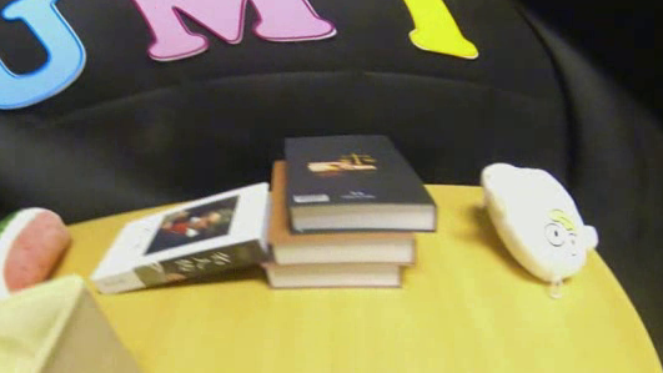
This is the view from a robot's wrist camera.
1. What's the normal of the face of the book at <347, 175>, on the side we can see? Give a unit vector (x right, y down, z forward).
[-0.09, -0.91, -0.41]
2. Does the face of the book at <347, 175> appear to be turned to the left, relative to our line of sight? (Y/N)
Y
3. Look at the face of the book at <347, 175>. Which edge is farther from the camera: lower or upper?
upper
